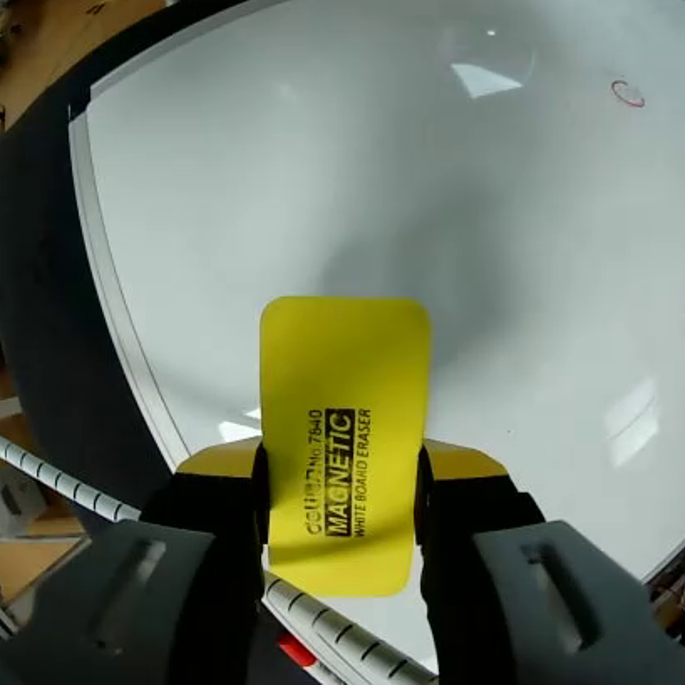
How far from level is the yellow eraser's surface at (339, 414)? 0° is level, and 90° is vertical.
7°.
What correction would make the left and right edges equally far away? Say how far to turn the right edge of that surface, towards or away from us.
0°.
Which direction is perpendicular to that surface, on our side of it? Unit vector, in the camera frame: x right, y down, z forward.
(0.02, 0.00, -1.00)
